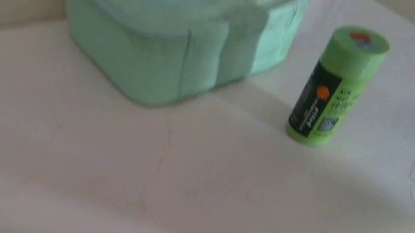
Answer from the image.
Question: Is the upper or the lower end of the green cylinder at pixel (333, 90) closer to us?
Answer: upper

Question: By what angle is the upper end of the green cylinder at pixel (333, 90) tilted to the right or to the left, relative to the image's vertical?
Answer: 32 deg right

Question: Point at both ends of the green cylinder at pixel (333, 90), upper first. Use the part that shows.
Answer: (370, 30) and (301, 142)

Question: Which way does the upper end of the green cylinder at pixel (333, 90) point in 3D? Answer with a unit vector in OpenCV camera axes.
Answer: x=0.23, y=-0.78, z=-0.58

